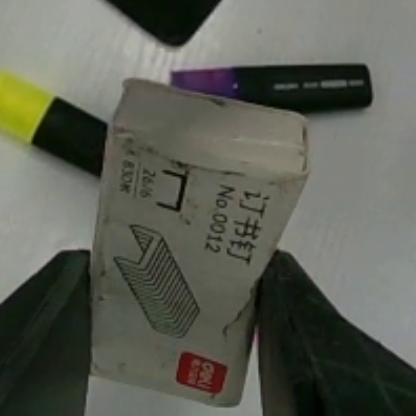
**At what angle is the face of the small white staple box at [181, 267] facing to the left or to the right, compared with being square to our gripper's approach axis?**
Left by 10 degrees

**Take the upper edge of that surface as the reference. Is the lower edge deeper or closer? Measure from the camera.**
Deeper

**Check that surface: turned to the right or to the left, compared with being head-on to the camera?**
Left

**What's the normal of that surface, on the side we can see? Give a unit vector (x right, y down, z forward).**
[-0.16, 0.60, -0.79]

